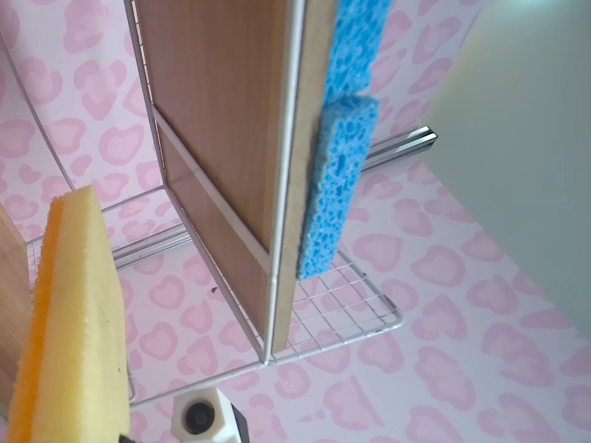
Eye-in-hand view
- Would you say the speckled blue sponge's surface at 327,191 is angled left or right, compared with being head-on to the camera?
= right
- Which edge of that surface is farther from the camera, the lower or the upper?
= the lower edge
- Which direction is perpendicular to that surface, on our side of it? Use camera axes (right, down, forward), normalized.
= x=0.51, y=0.63, z=-0.58
